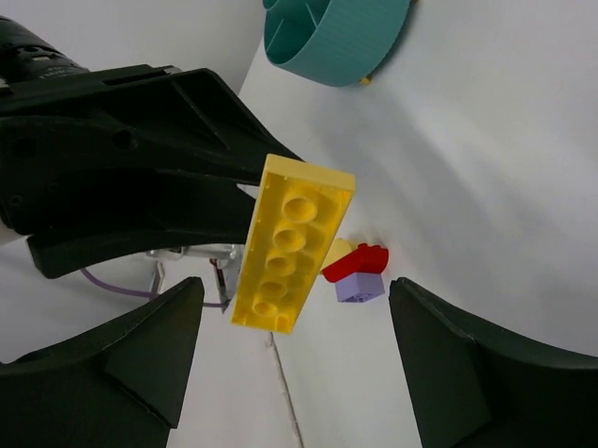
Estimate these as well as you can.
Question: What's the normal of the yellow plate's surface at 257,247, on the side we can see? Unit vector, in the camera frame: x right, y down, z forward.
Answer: [-0.05, 0.65, -0.76]

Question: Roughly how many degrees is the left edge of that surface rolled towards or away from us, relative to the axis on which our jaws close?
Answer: Away by 3 degrees.

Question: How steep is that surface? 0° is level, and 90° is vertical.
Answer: 70 degrees.

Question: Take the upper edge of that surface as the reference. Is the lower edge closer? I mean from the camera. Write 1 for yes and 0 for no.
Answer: 0

